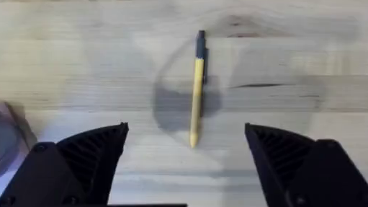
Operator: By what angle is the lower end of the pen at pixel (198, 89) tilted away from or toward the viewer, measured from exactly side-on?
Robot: 7° away from the viewer
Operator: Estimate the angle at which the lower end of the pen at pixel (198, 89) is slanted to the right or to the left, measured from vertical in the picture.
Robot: 5° to the left
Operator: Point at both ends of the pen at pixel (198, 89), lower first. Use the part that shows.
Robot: (193, 147) and (203, 30)
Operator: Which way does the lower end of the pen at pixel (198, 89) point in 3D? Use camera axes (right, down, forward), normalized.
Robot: (-0.07, 0.98, 0.17)
